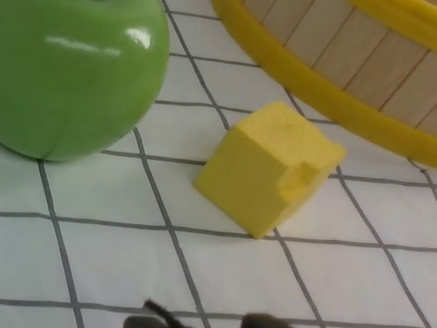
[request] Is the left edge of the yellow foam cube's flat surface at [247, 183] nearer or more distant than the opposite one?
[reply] more distant
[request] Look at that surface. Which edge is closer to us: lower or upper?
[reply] upper
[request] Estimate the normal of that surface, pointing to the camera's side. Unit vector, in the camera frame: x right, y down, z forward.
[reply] [-0.45, 0.29, -0.84]
